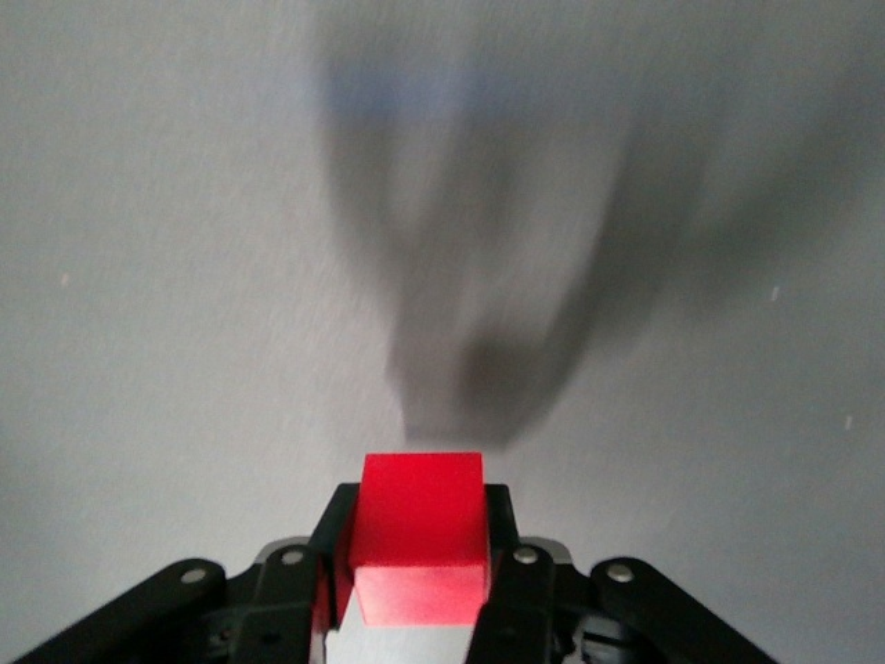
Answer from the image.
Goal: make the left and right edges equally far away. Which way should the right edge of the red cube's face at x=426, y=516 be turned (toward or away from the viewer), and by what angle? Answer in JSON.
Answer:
{"turn": "away", "degrees": 2}
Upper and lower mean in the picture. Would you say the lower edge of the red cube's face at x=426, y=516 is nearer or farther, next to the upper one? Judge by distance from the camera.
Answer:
Nearer
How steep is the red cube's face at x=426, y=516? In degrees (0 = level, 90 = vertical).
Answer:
84 degrees
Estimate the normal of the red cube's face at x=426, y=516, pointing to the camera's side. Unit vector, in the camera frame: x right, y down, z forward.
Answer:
[-0.01, -0.75, -0.66]
